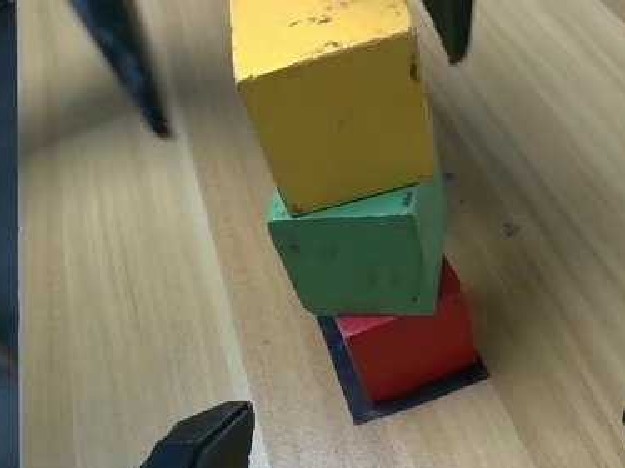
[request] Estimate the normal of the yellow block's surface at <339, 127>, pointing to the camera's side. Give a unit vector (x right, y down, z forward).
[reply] x=0.10, y=0.64, z=-0.76
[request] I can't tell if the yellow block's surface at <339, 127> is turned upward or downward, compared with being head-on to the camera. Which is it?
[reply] Downward
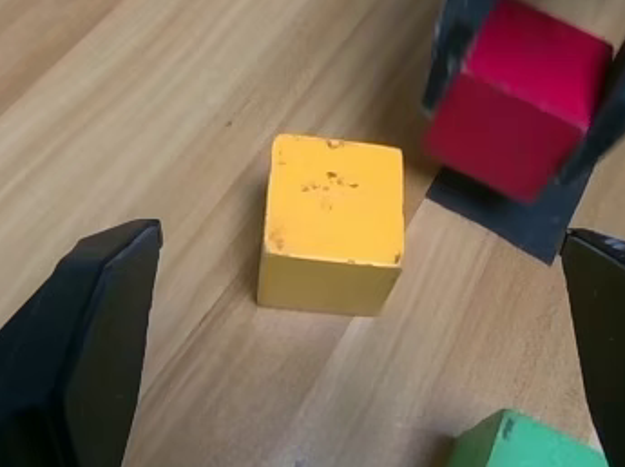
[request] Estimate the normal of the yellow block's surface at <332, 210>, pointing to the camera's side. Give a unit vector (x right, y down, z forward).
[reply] x=0.11, y=-0.44, z=-0.89
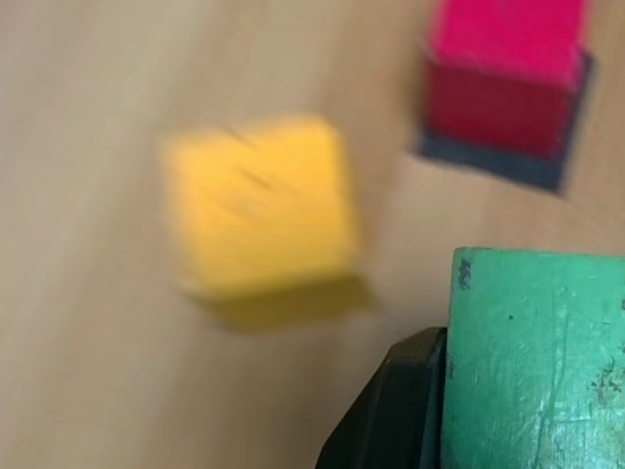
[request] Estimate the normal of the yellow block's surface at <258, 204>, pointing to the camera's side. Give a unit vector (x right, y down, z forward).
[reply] x=-0.20, y=-0.37, z=-0.91
